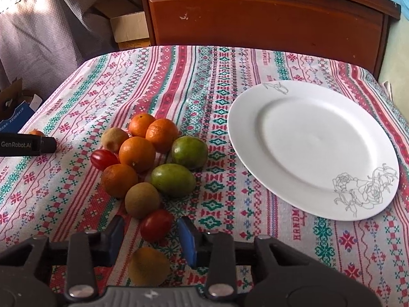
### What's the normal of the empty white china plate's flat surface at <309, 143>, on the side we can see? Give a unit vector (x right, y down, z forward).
[0.00, -0.70, -0.72]

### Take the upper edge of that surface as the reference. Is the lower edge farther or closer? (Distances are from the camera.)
closer

